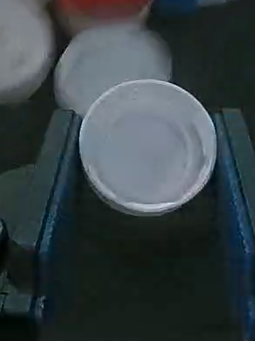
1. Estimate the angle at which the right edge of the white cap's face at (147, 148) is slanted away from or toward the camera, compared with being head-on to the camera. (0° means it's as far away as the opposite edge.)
0 degrees
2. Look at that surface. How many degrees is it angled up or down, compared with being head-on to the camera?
6 degrees up
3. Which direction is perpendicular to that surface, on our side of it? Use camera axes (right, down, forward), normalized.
[-0.04, -0.06, -1.00]
